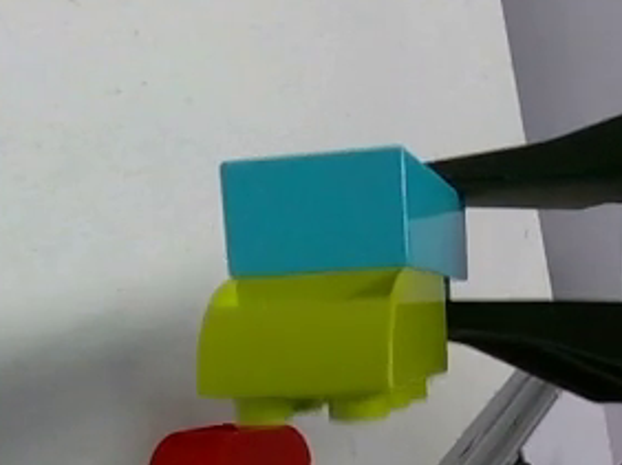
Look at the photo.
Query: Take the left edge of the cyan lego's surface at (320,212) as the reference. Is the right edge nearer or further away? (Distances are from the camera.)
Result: nearer
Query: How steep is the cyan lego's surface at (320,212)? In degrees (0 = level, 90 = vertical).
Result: 69°
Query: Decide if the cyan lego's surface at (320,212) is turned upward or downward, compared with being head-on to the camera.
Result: up
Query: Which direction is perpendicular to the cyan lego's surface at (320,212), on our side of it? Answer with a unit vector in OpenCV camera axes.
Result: x=-0.26, y=-0.12, z=-0.96
